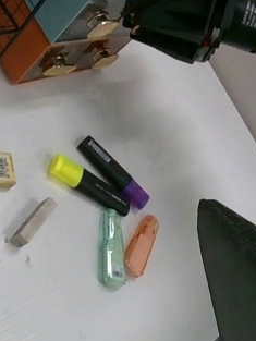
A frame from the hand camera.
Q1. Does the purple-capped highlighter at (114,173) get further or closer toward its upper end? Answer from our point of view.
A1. closer

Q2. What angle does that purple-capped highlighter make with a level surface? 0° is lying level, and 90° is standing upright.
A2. 3 deg

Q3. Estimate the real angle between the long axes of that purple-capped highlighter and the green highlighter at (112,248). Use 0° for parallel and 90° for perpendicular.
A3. 59 deg

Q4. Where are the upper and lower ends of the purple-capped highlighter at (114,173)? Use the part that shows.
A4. (82,141) and (146,204)

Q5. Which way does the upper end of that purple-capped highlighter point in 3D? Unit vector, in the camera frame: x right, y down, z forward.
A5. (-0.69, -0.70, -0.16)

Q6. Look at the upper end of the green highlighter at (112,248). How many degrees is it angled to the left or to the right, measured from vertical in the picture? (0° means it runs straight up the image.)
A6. 2 deg left

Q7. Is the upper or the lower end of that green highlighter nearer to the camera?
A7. lower

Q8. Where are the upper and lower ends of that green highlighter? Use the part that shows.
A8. (110,209) and (113,289)

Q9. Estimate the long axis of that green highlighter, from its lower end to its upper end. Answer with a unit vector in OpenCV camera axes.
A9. (-0.05, -0.82, 0.58)

